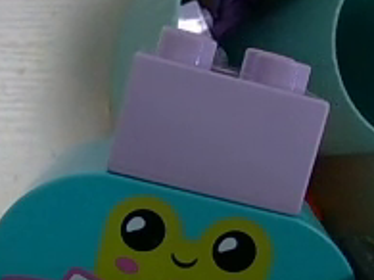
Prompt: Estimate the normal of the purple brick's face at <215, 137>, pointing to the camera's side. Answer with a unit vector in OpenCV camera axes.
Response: (0.02, 0.18, -0.98)

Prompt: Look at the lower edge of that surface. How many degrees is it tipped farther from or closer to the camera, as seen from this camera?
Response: 10° farther from the camera

